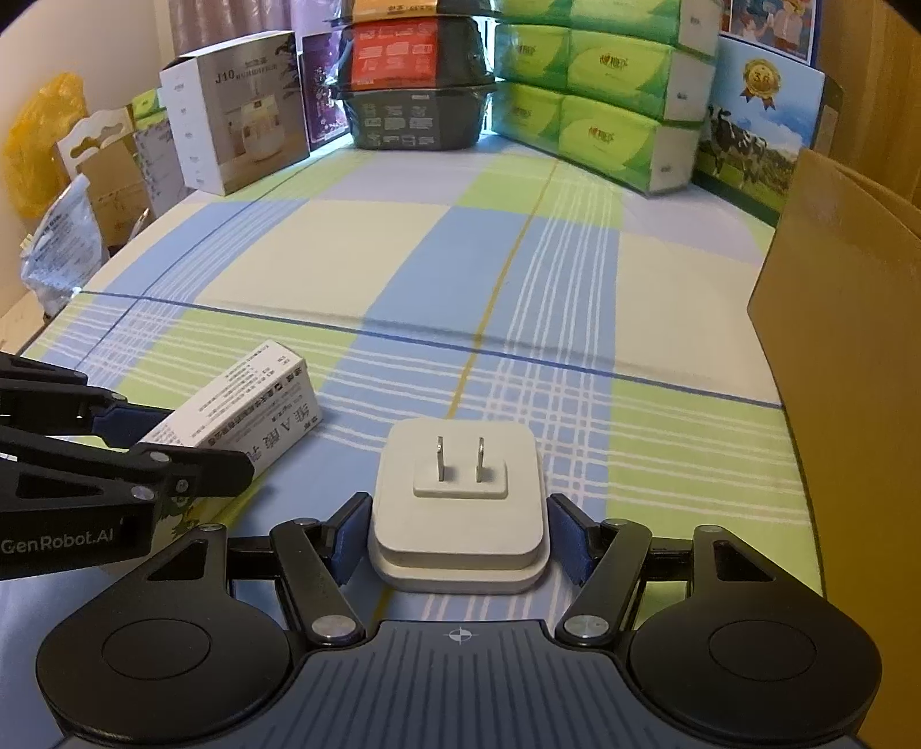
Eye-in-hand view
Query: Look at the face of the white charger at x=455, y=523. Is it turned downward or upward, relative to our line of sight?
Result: Upward
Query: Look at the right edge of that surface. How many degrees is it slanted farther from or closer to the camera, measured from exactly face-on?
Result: 1 deg closer to the camera
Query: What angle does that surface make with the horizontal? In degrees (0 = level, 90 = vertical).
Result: 3 deg
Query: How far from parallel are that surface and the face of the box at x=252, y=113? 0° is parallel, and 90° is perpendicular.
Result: 87 deg
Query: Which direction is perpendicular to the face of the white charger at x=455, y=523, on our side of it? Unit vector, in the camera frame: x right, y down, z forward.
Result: (-0.01, -0.73, -0.68)
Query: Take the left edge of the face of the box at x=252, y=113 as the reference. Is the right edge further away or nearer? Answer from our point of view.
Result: Further away
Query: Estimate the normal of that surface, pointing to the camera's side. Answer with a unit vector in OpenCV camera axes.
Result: (0.81, 0.43, -0.39)
